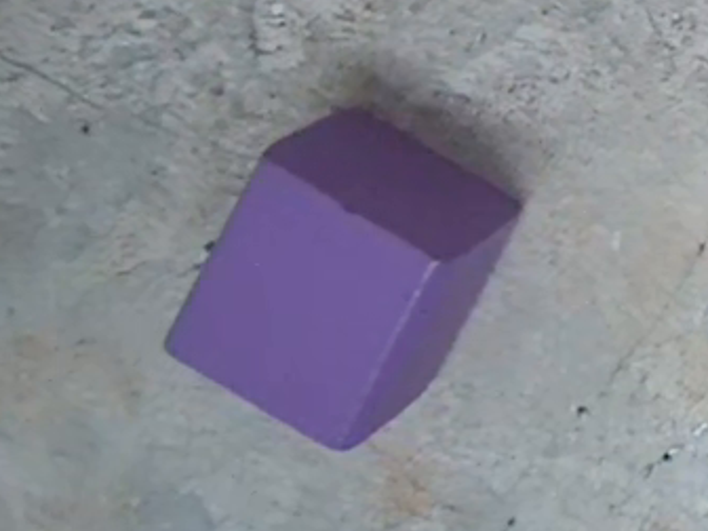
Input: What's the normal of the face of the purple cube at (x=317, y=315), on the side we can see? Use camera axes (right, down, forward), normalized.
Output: x=-0.63, y=0.37, z=-0.68
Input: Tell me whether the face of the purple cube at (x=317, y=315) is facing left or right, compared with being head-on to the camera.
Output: left
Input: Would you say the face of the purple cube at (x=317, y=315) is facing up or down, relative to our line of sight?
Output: down
